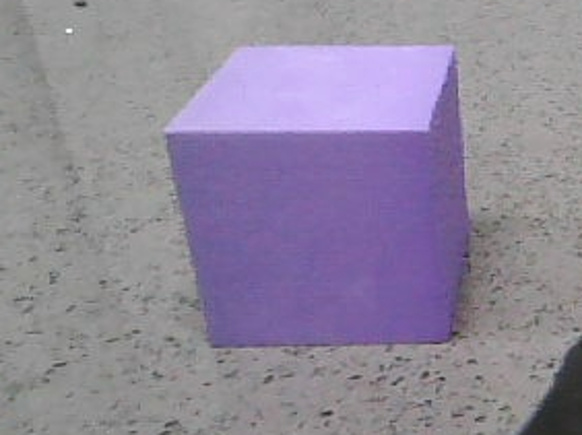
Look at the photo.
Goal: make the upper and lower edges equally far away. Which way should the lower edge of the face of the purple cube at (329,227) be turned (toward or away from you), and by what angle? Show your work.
Normal (right, down, forward): [-0.24, 0.45, -0.86]
Result: Turn it toward me by 28 degrees
